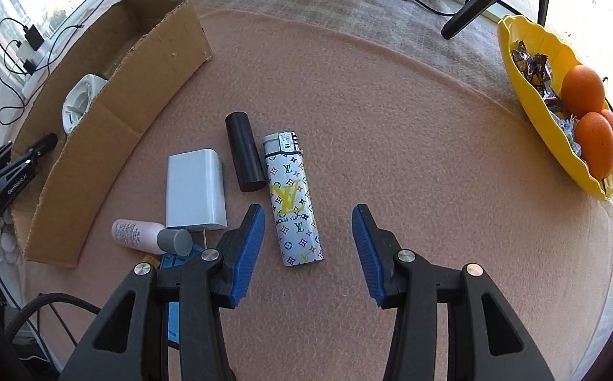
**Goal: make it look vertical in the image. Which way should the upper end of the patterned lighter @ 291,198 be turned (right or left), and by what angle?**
turn it 11° right

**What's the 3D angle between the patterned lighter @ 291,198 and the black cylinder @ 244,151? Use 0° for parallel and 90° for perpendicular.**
9°

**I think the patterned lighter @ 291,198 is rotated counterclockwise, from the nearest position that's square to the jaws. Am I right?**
yep

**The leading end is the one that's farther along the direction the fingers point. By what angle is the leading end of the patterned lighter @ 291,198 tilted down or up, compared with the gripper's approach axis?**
51° up

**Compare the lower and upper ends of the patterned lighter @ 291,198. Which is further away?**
upper

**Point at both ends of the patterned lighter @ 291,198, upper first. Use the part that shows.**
279,132 and 304,263

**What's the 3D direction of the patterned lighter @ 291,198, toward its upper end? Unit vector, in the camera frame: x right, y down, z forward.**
x=-0.20, y=-0.95, z=0.24

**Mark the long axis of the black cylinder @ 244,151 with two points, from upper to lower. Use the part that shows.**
234,112 and 255,190

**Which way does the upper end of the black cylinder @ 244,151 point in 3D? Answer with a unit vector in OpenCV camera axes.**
x=-0.35, y=-0.91, z=0.21

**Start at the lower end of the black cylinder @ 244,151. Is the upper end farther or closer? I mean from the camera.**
farther

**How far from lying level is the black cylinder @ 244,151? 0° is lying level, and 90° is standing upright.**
1°

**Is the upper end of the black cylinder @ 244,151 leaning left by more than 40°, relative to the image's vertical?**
nope

